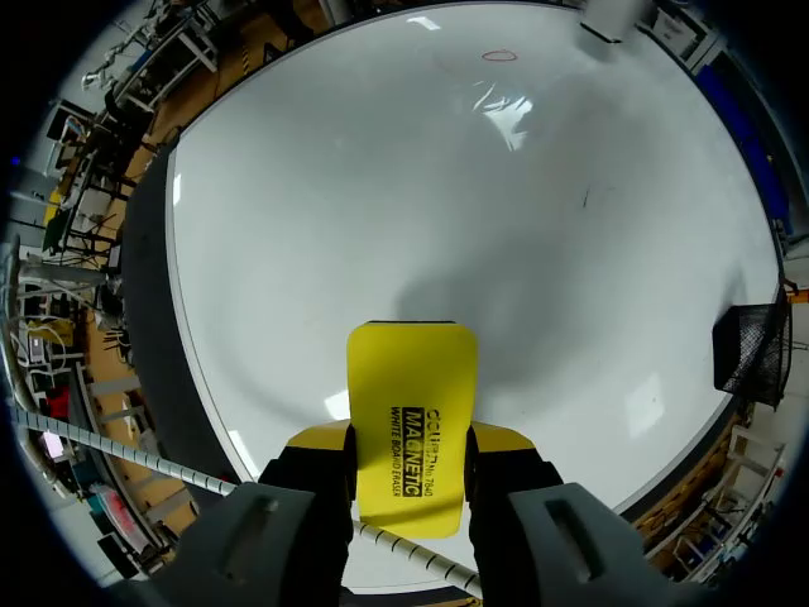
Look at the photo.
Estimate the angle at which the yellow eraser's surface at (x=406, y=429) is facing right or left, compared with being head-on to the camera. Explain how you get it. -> Normal (right, down, forward): (-0.02, -0.05, -1.00)
Result: 1° left
